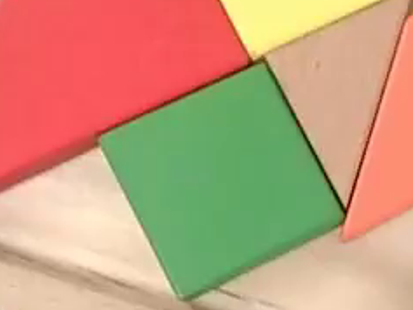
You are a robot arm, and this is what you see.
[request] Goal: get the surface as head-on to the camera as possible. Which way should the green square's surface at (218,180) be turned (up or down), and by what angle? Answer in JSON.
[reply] {"turn": "down", "degrees": 10}
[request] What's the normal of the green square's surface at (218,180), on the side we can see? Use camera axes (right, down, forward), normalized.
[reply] x=-0.10, y=-0.20, z=-0.97
